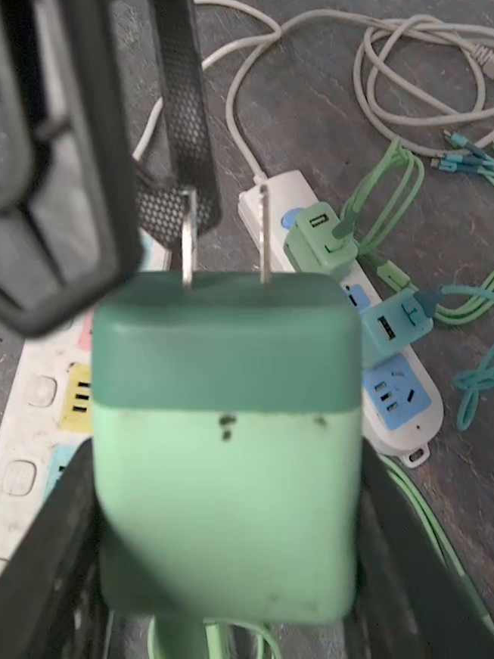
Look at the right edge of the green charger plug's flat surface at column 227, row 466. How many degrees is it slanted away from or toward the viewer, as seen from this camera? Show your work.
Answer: Normal (right, down, forward): (-0.02, 0.29, -0.96)
Result: 4° toward the viewer
